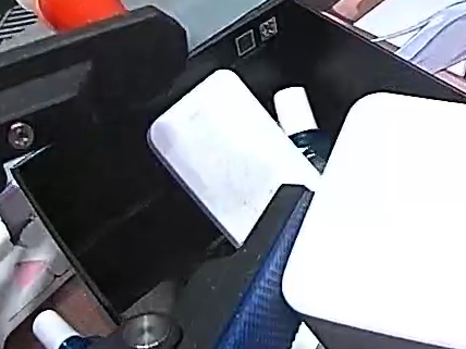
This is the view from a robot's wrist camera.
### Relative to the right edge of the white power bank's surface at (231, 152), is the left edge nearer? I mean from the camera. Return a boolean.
True

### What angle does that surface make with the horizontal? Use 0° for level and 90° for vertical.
38 deg

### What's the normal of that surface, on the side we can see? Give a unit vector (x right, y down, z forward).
x=0.18, y=-0.19, z=-0.96

